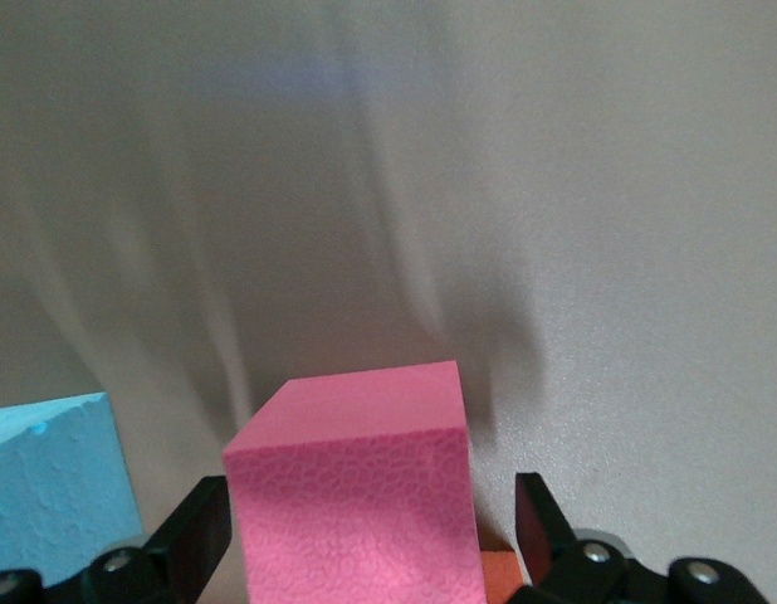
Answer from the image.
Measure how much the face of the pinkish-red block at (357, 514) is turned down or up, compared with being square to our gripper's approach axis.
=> 0 degrees
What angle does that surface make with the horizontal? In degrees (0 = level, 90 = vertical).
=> 2 degrees
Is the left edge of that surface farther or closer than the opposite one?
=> Farther
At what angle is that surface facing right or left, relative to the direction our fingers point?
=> 3 degrees left
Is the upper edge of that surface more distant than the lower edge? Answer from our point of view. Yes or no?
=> No
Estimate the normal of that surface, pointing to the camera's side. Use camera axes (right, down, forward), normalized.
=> [-0.08, 0.12, -0.99]
